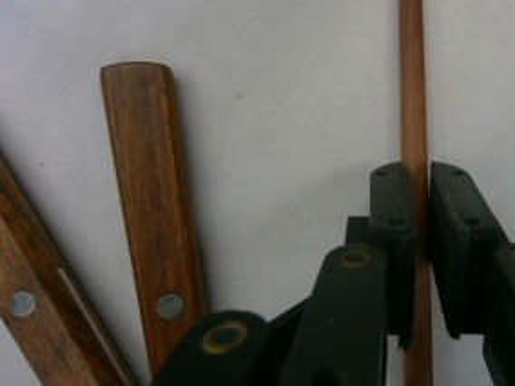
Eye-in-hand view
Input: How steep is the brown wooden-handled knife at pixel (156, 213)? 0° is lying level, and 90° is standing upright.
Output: 0 deg
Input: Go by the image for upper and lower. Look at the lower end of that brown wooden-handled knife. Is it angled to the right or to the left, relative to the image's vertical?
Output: right
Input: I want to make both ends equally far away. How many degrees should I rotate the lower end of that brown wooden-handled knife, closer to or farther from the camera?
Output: turn it farther from the camera by 3 deg
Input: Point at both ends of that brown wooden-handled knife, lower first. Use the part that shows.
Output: (183, 364) and (130, 64)
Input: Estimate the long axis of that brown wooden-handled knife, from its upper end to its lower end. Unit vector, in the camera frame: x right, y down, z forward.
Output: x=0.19, y=0.98, z=-0.05
